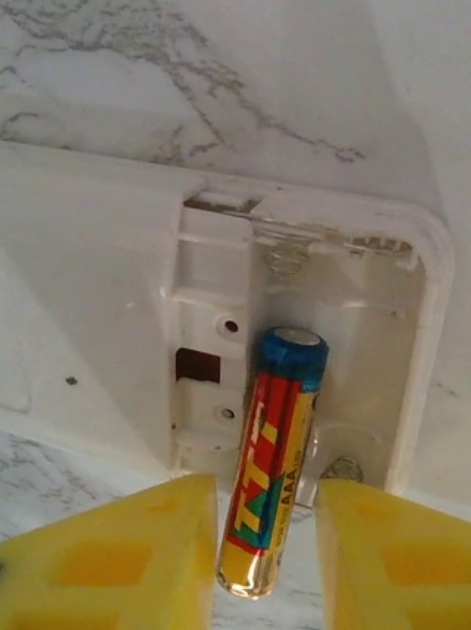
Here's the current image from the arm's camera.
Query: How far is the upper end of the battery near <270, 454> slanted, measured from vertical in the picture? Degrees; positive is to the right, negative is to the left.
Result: 11
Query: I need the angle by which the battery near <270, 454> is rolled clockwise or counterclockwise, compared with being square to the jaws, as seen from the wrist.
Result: clockwise by 9°
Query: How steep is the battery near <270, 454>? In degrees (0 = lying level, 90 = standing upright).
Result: 11°
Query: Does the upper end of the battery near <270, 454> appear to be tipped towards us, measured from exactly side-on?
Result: yes
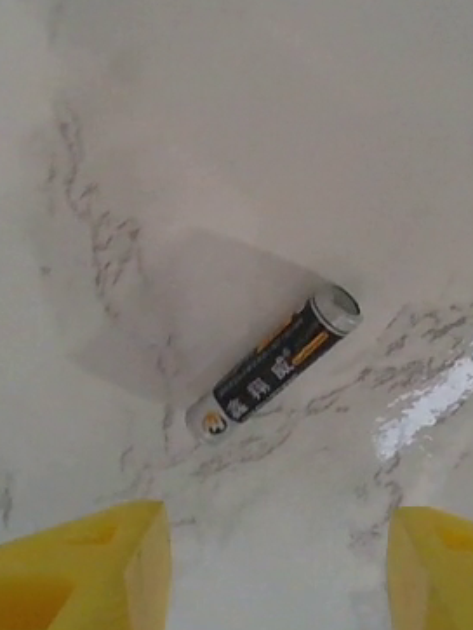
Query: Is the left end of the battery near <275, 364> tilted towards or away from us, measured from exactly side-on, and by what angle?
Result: away from us by 31°
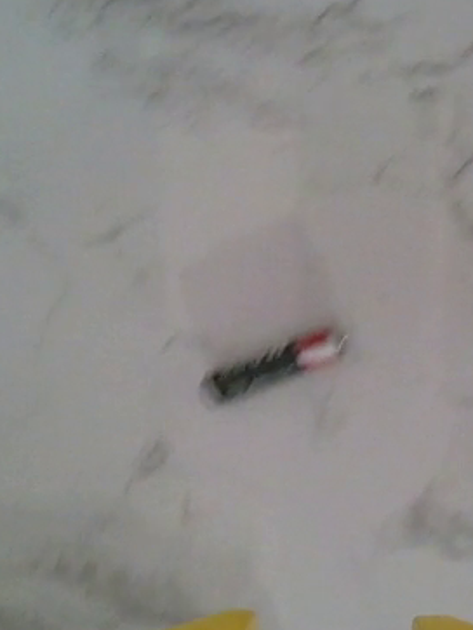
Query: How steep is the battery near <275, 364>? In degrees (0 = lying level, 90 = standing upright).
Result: 1°
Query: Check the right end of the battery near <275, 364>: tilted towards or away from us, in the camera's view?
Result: towards us
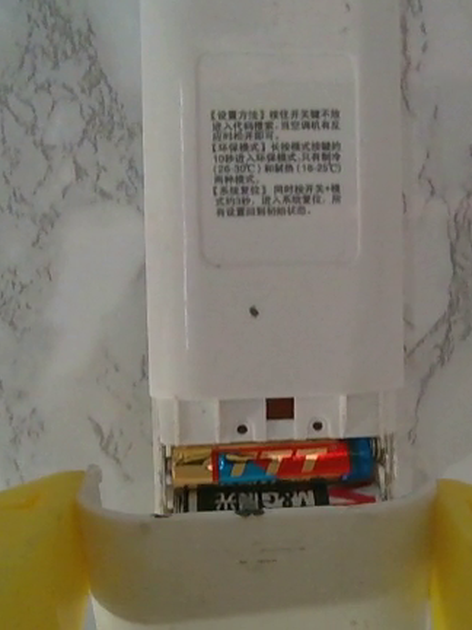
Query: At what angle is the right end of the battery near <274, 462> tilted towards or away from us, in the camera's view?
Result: away from us by 7°
